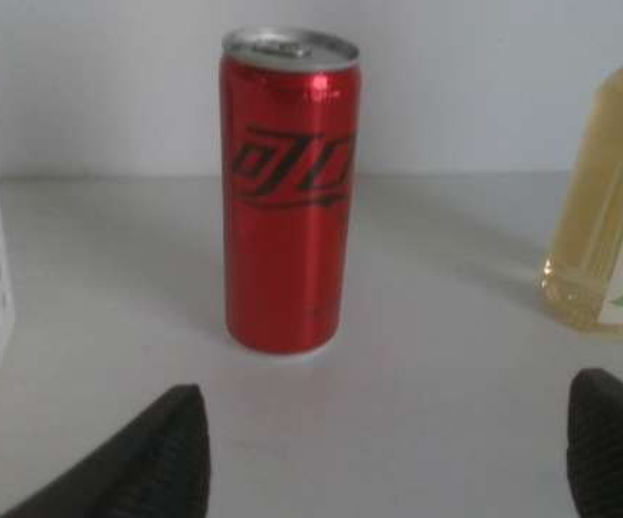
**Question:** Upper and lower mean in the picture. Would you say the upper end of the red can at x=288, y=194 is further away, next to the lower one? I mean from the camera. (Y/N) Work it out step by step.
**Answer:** Ends: upper x=295, y=27; lower x=281, y=353
Axis, lower to upper (right, down, forward): [0.06, -0.81, -0.58]
Result: N

